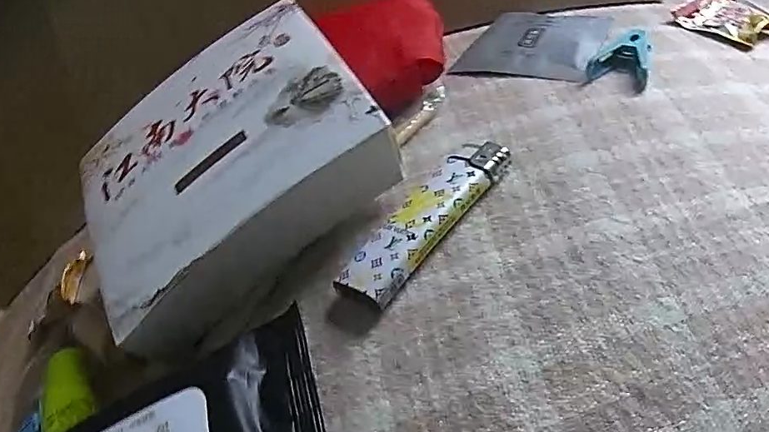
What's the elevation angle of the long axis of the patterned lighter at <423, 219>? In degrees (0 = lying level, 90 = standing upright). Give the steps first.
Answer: Ends: lower <353, 303>; upper <499, 141>
Axis, upper to lower (right, down, forward): x=-0.61, y=0.67, z=-0.41
Up: x=-0.32, y=-0.69, z=-0.65
Result: 0 deg.
